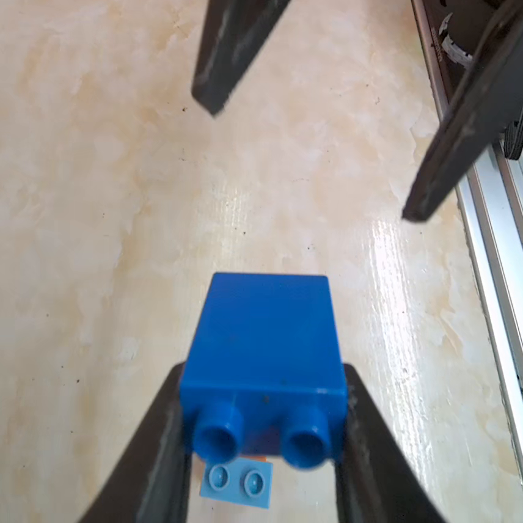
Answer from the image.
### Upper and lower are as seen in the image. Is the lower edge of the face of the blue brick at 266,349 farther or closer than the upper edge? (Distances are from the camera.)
Closer.

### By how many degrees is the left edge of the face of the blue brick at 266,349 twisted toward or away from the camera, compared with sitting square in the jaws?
Toward the camera by 1 degree.

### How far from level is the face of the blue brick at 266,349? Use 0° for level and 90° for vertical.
42 degrees.

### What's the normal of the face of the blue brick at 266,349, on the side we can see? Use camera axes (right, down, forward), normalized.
(0.01, -0.87, -0.50)

